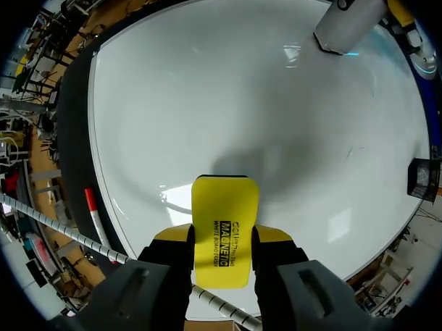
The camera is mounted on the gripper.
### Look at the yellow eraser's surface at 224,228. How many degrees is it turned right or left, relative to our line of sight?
0 degrees

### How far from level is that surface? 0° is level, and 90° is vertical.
5 degrees

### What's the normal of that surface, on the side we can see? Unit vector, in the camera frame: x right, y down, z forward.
(-0.02, 0.02, -1.00)

